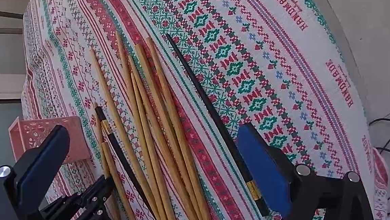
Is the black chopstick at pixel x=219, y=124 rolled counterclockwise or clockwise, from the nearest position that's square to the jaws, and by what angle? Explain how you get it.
Ends: upper x=166, y=33; lower x=266, y=215
Axis, lower to upper (right, down, forward): (-0.48, -0.87, 0.09)
Fingers: (-0.18, -0.44, 0.88)
Result: CCW by 32 deg

